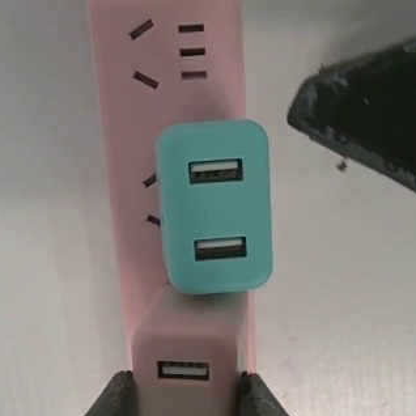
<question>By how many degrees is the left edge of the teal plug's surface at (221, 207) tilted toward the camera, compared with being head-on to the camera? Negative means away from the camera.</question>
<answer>6</answer>
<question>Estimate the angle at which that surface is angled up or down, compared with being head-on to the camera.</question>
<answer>5° down.</answer>
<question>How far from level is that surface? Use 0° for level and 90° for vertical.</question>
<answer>2°.</answer>
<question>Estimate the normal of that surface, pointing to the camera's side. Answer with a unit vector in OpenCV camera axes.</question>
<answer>x=0.08, y=0.09, z=-0.99</answer>
